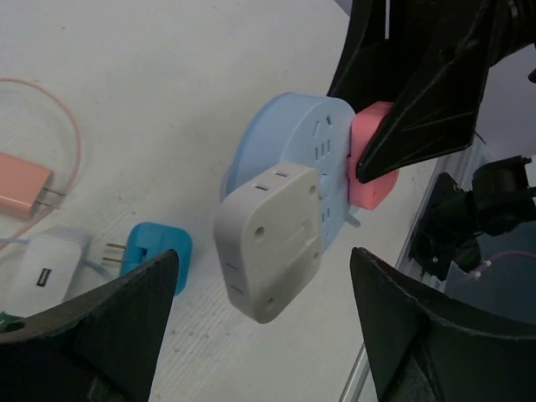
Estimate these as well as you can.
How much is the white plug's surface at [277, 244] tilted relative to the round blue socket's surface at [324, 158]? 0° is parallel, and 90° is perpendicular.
0°.
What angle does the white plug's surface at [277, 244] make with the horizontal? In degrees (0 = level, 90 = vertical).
41°.
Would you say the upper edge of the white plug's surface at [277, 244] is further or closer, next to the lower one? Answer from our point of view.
Closer.
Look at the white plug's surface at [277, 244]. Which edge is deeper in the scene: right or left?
The right edge.
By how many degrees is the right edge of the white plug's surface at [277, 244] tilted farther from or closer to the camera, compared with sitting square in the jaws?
51° farther from the camera.
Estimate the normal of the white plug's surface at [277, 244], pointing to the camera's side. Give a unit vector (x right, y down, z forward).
(0.76, 0.26, -0.60)
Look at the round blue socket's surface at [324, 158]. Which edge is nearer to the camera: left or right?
The left edge.
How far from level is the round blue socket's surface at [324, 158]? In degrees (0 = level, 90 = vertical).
41°.
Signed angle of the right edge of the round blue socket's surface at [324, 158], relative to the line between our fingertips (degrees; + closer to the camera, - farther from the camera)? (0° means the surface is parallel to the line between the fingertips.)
-51
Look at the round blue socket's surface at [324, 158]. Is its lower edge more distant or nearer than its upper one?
More distant.
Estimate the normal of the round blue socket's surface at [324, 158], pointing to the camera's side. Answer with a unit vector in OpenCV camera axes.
(0.76, 0.26, -0.59)
